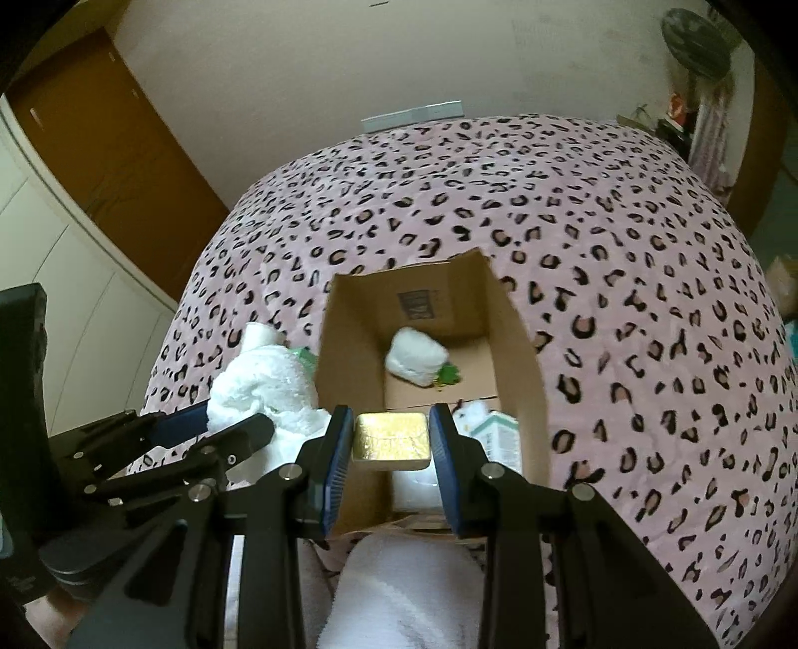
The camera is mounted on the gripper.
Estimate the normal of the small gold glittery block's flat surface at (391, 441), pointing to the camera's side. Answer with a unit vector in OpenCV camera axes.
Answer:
[-0.03, -0.57, -0.82]
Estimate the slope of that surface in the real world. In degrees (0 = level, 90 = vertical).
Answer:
14 degrees
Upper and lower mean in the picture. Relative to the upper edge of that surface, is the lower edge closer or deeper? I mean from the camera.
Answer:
Closer
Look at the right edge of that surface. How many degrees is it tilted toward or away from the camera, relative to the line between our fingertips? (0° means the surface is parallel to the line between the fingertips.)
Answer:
Toward by 3 degrees
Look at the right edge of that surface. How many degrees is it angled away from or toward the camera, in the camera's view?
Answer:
Toward by 3 degrees
